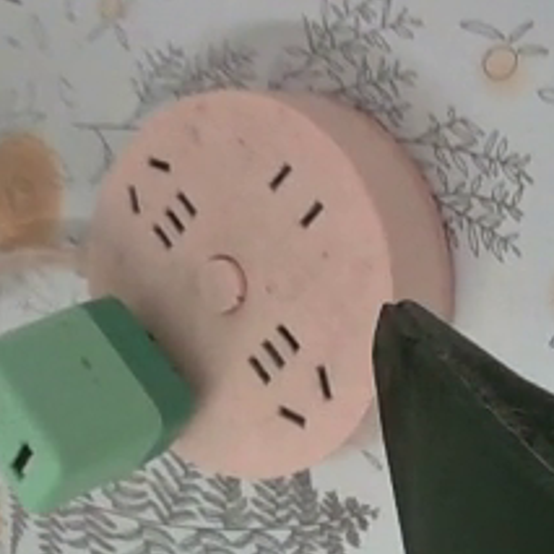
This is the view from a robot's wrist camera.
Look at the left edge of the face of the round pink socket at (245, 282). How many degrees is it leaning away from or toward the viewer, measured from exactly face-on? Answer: 38° away
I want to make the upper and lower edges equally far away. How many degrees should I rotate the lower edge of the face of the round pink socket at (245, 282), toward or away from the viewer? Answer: Turn it 8° toward the viewer
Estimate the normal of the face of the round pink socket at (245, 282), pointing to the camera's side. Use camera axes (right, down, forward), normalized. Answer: x=-0.59, y=0.11, z=-0.80
